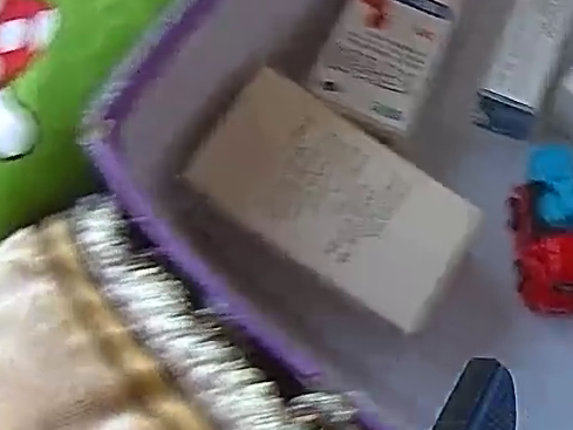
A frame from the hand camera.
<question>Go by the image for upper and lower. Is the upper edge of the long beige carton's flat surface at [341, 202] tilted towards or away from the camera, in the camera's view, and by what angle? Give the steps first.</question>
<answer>Normal (right, down, forward): x=-0.05, y=-0.25, z=-0.97
Result: 16 degrees away</answer>
